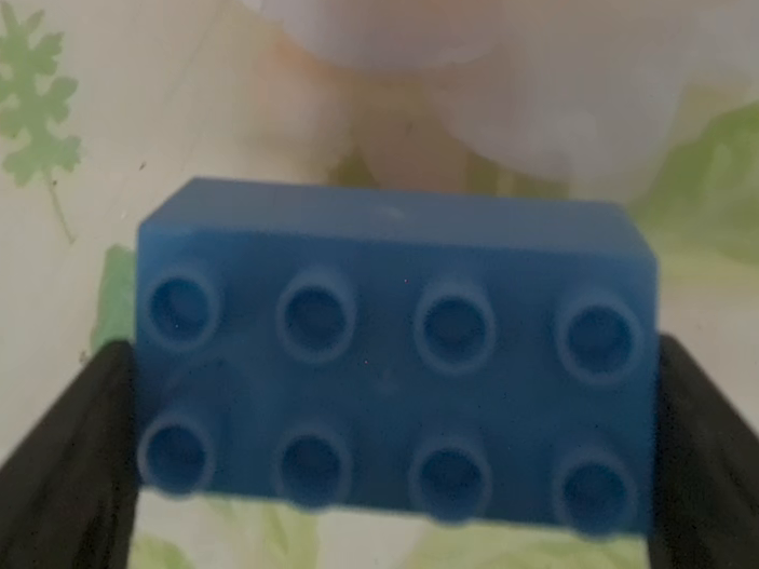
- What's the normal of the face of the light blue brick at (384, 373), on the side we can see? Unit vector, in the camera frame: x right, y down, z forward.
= (-0.08, 0.33, -0.94)
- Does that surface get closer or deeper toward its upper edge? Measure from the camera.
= Closer.
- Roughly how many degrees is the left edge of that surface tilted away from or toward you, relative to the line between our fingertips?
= 4 degrees away from me.
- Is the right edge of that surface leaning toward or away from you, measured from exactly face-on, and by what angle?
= 5 degrees toward me.
